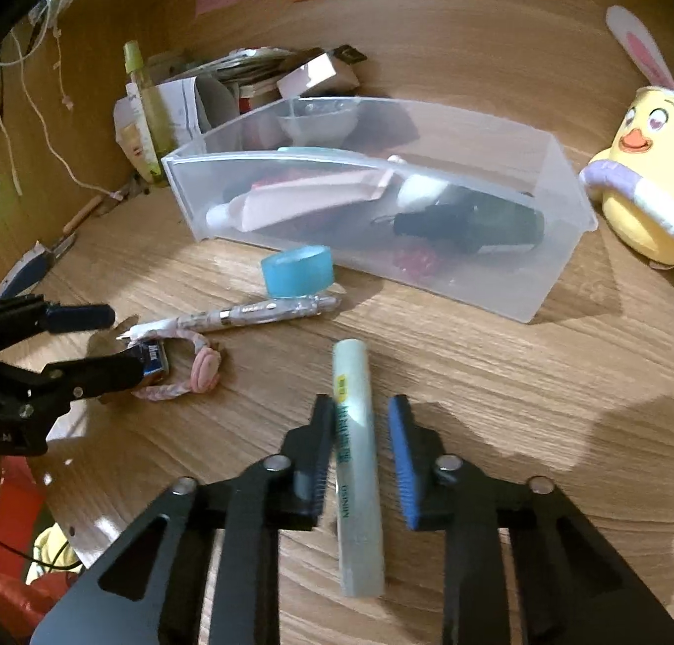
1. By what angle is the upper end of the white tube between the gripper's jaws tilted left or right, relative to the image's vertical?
3° left
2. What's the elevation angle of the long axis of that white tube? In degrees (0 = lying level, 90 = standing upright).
0°
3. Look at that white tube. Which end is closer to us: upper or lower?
lower
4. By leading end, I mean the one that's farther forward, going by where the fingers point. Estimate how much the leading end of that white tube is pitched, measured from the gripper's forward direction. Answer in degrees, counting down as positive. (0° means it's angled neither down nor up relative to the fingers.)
-39
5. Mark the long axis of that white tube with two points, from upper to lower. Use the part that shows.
(350, 339) and (365, 597)
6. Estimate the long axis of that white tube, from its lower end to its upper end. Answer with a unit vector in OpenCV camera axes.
(-0.01, -0.79, 0.62)
